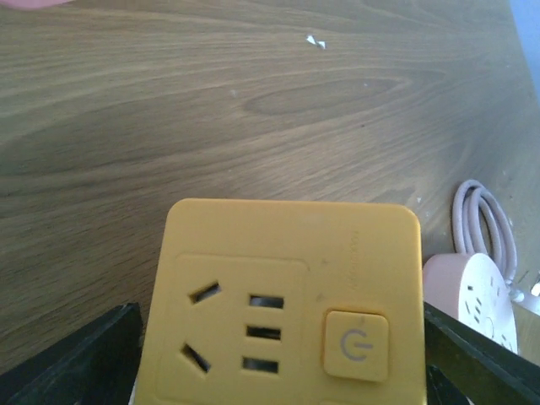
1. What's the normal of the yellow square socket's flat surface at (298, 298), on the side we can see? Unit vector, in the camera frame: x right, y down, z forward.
[-0.06, -0.29, -0.95]
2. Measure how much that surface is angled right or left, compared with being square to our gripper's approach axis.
4° left
